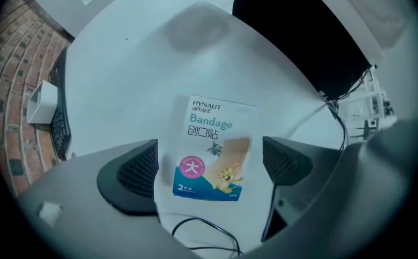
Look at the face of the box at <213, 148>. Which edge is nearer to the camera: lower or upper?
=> Upper
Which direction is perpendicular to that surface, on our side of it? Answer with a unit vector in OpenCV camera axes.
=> (0.05, 0.13, -0.99)
